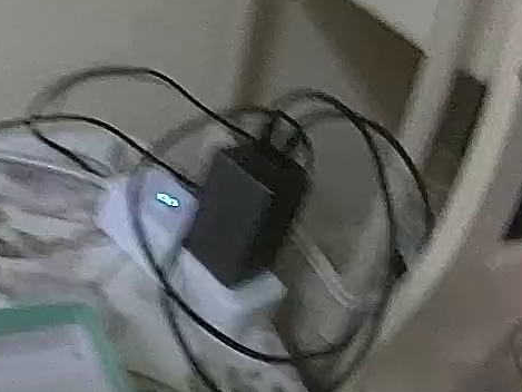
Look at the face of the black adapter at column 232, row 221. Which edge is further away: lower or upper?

lower

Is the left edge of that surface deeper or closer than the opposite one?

deeper

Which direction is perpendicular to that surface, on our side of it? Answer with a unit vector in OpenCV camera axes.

(-0.59, 0.24, -0.77)

